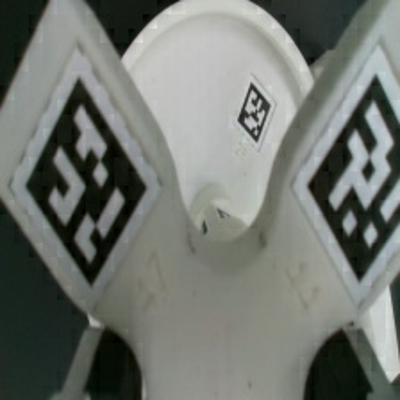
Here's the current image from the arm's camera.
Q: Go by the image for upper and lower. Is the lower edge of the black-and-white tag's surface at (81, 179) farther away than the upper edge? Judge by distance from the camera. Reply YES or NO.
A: YES
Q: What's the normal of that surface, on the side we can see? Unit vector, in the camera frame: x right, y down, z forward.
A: [0.03, 0.36, -0.93]
